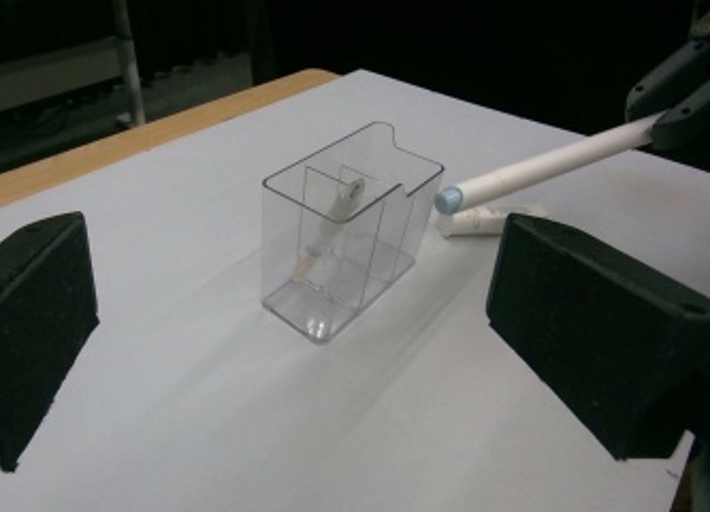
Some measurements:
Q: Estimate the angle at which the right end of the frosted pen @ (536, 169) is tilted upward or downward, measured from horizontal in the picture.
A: up by 20 degrees
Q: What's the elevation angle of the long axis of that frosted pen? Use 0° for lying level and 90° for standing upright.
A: 5 degrees
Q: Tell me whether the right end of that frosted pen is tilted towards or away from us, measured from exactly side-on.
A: away
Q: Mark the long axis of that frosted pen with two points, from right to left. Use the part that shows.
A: (665, 122) and (436, 206)
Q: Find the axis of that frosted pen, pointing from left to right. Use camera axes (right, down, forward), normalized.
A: (0.85, -0.32, 0.42)
